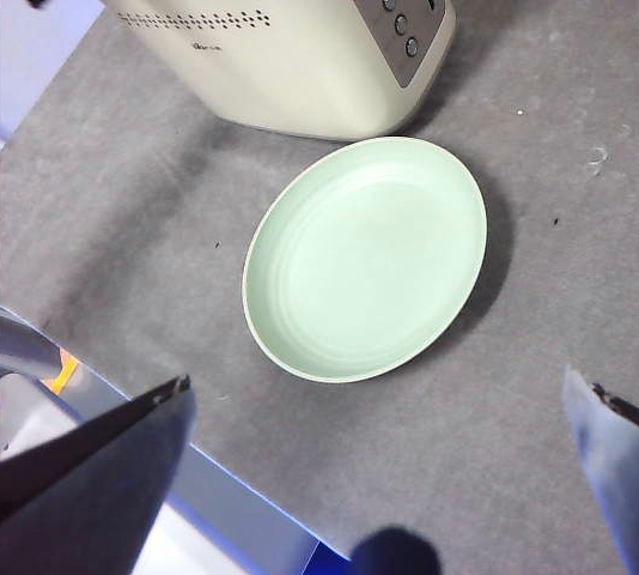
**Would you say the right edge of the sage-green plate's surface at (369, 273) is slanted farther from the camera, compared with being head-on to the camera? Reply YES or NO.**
NO

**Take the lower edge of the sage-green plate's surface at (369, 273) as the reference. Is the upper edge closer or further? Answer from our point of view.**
further

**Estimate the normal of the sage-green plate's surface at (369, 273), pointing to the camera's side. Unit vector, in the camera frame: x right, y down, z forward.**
(-0.52, -0.37, -0.77)

